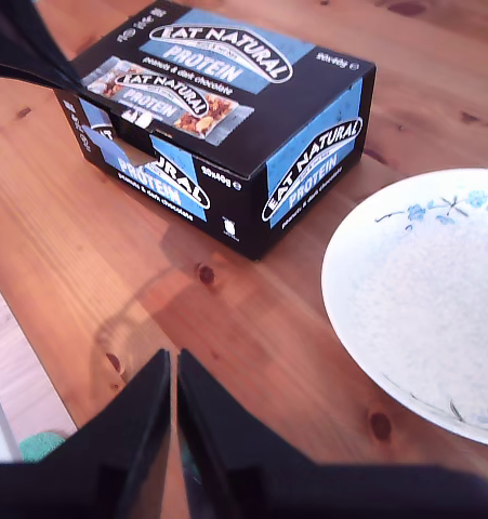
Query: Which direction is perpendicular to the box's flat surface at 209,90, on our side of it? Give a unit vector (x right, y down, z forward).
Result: x=-0.09, y=-0.59, z=-0.80
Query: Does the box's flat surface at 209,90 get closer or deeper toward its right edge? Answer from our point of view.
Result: closer
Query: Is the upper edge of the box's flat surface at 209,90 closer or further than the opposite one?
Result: further
